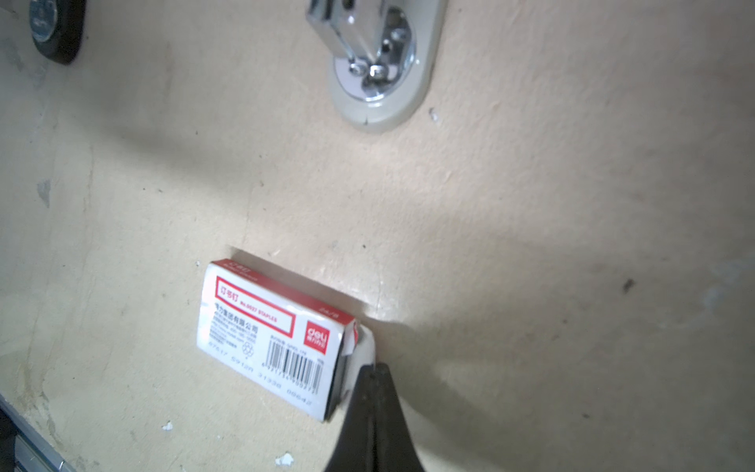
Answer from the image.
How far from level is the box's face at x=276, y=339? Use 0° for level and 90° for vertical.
2°.
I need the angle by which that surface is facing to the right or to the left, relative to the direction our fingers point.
To the left by 21°.
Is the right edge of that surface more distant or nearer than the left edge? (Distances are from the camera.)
Nearer.
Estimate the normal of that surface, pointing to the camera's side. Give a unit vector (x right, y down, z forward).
(-0.30, 0.06, -0.95)
